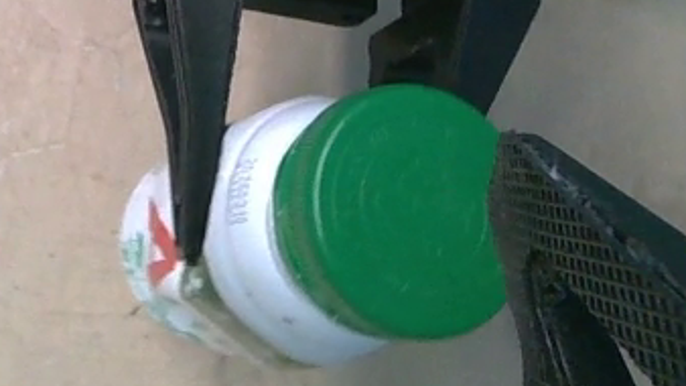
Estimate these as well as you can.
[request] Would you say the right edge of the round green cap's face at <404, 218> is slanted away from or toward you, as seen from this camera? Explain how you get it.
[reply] Normal (right, down, forward): [0.34, 0.02, -0.94]
Result: away from me
